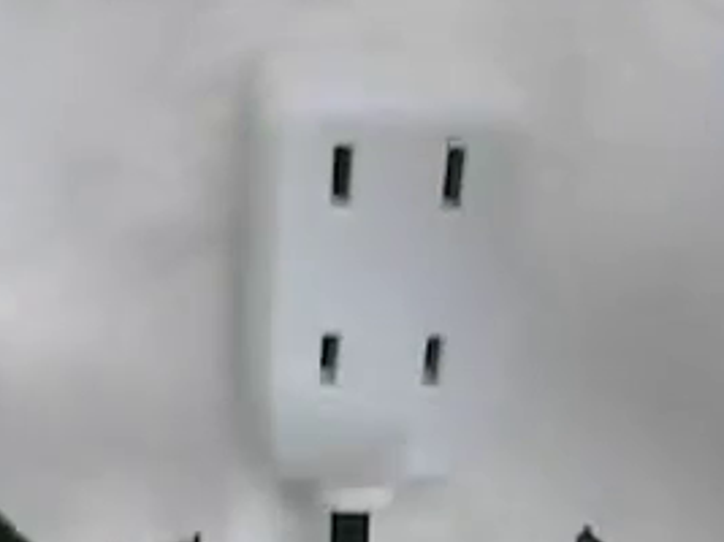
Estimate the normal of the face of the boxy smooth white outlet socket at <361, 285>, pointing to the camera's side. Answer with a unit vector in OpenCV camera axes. x=0.11, y=0.40, z=-0.91
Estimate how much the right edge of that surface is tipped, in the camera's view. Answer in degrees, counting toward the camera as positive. -7
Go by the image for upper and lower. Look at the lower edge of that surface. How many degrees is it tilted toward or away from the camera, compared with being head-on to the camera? 24 deg away from the camera
